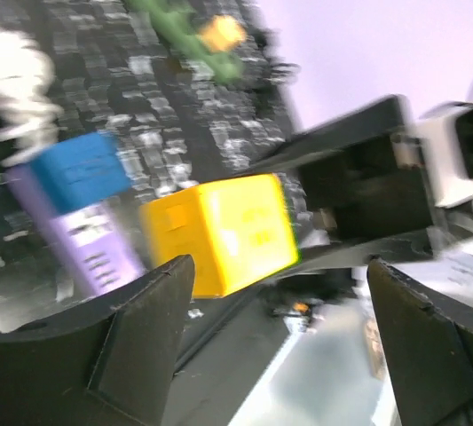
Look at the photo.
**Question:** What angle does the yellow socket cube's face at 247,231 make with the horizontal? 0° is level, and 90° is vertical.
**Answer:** 7°.

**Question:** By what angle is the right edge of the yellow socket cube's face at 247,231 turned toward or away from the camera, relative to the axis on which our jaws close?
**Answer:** Away by 47°.

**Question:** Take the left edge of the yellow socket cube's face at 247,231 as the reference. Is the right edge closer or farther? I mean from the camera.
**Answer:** Farther.

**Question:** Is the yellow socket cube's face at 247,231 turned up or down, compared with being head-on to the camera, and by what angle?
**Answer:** Up by 9°.

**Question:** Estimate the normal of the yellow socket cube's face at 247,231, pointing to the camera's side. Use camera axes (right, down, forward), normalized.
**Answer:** x=0.64, y=-0.15, z=-0.75

